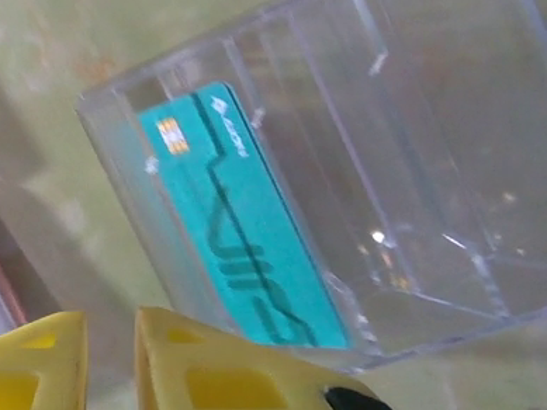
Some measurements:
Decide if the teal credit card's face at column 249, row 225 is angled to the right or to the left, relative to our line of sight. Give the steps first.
Normal (right, down, forward): (-0.35, 0.45, -0.82)
Result: Left
